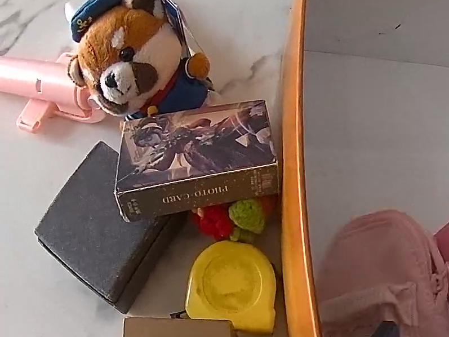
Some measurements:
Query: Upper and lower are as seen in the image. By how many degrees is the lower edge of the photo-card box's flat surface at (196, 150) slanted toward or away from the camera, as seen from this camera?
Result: 48 degrees toward
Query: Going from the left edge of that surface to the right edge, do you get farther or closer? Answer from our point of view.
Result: closer
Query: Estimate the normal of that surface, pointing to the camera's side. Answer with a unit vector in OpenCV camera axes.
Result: (-0.10, -0.71, -0.70)
